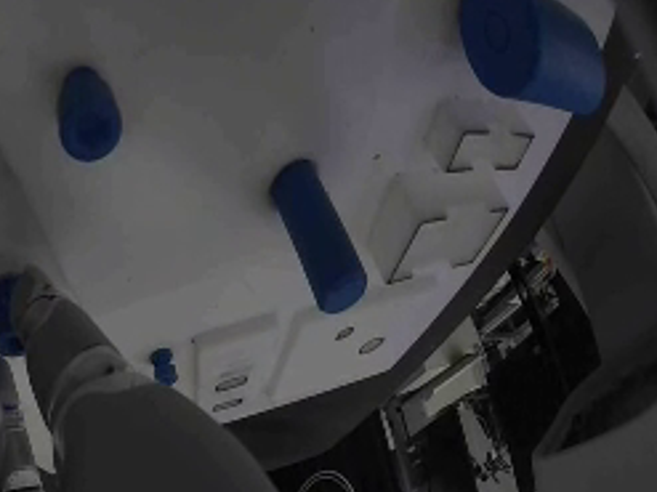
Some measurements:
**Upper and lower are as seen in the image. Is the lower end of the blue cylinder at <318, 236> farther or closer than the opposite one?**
closer

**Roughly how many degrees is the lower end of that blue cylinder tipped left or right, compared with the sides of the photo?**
24° right

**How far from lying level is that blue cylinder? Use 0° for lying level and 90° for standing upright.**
88°

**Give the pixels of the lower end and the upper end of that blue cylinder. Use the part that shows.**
<348, 308> and <284, 167>

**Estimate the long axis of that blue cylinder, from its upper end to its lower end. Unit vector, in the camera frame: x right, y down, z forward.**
x=0.43, y=0.79, z=-0.44

